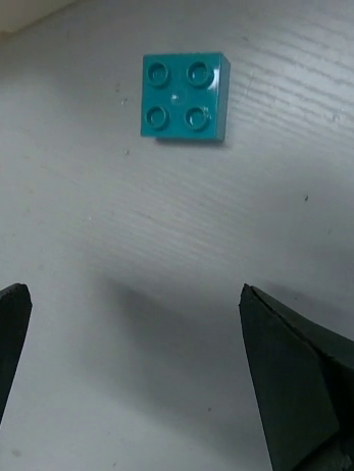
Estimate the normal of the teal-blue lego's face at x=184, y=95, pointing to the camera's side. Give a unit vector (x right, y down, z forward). x=-0.29, y=0.20, z=-0.94
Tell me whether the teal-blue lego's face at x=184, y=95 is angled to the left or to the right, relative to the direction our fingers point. left
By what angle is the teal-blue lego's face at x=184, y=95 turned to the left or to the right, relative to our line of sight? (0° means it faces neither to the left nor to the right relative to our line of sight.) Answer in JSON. {"direction": "left", "degrees": 16}
